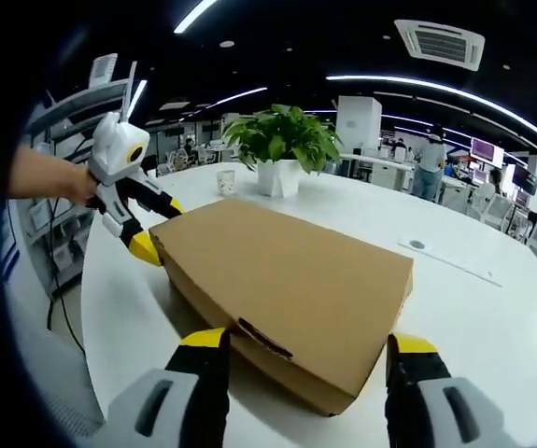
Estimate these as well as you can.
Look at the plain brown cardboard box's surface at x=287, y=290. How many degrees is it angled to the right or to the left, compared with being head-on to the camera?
To the left by 1 degree
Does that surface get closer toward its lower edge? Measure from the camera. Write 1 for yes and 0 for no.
1
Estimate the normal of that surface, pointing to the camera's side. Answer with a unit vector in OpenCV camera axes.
x=-0.04, y=-0.91, z=-0.42
